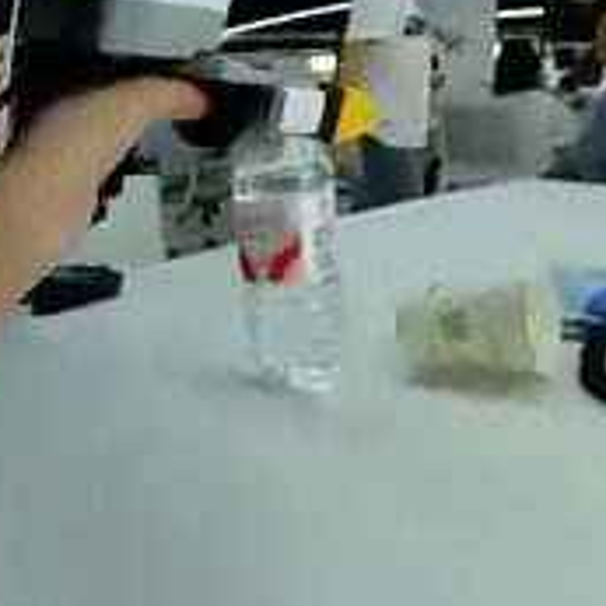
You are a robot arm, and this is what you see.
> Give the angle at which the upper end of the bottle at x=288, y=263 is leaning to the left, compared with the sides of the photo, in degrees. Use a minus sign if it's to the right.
6
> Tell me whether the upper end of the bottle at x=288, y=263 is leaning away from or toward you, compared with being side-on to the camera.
toward
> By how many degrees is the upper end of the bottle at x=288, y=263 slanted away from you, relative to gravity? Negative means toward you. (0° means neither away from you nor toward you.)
-2
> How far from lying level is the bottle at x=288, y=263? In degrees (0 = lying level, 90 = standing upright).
88°
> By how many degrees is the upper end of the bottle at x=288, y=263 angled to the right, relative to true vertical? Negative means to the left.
0
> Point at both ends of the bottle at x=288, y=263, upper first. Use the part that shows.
x=278, y=136 and x=303, y=389
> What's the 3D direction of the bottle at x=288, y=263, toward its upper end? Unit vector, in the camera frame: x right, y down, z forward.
[-0.11, -0.95, -0.29]
